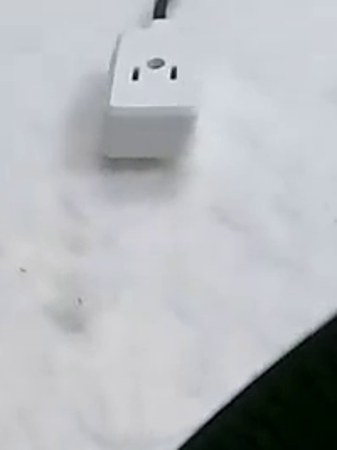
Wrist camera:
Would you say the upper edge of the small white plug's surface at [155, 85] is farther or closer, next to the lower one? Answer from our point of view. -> farther
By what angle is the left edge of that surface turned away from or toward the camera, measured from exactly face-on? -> 4 deg toward
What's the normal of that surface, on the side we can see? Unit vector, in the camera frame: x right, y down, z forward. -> [0.07, -0.75, -0.66]
